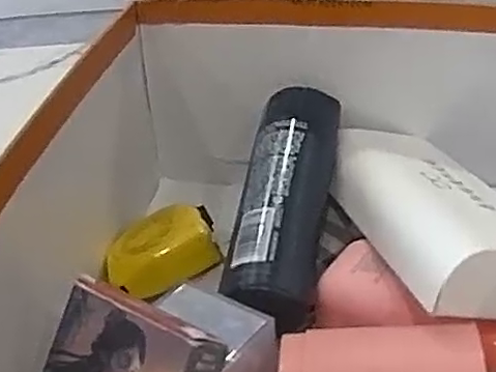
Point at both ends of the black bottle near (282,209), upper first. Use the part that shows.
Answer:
(308,86) and (258,332)
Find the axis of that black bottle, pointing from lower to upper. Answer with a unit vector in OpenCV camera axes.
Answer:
(0.18, -0.69, 0.70)
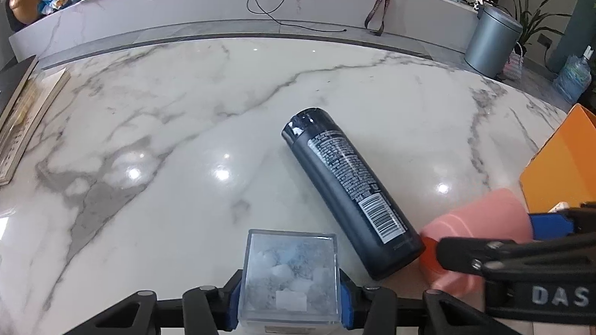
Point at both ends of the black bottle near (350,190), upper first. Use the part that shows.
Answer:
(296,114) and (401,268)
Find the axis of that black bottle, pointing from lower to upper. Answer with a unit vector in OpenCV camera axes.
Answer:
(-0.44, -0.70, 0.56)
